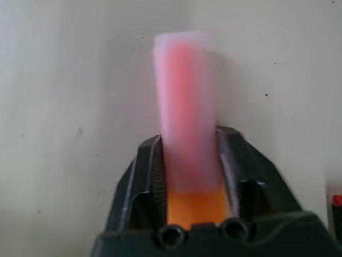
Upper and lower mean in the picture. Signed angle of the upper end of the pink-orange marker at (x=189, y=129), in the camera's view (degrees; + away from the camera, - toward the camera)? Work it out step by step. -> Ends: upper (x=178, y=32); lower (x=200, y=227)
Axis, lower to upper (right, down, forward): x=-0.10, y=-0.99, z=0.09
Result: 5
